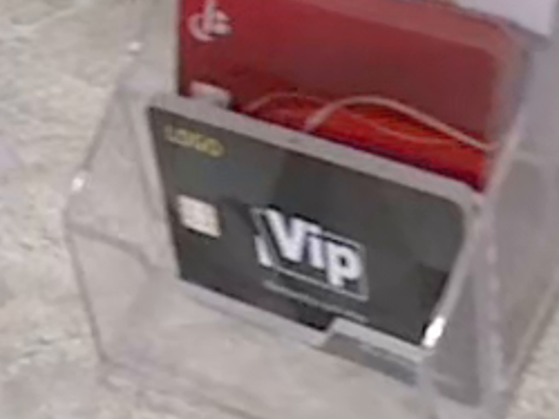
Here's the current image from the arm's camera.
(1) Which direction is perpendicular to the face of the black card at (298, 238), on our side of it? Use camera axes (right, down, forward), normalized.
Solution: (-0.57, 0.53, -0.63)
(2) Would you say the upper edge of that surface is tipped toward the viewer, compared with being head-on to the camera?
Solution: yes
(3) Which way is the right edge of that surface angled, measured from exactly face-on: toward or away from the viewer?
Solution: toward the viewer
